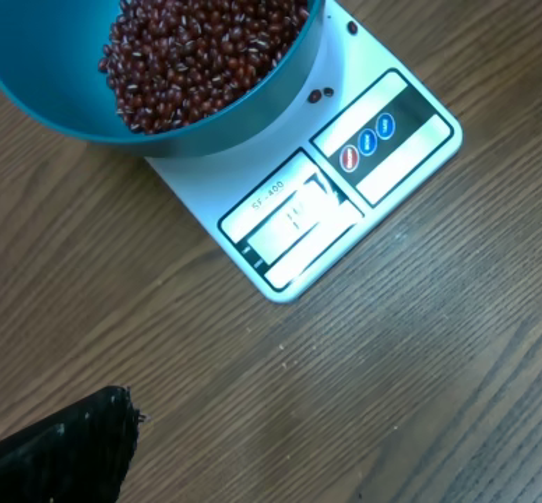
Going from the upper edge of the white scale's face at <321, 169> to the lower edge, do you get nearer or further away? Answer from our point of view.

nearer

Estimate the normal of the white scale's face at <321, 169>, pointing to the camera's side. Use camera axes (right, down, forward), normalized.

(-0.21, -0.09, -0.97)

